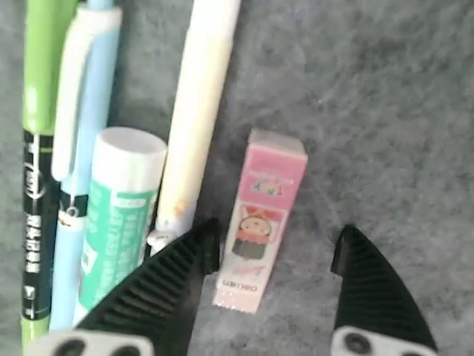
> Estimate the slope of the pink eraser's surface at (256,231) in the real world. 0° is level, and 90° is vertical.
2 degrees
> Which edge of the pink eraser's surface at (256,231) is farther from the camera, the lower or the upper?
lower
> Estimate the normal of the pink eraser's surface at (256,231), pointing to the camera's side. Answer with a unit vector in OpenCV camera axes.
[-0.06, 0.40, -0.92]
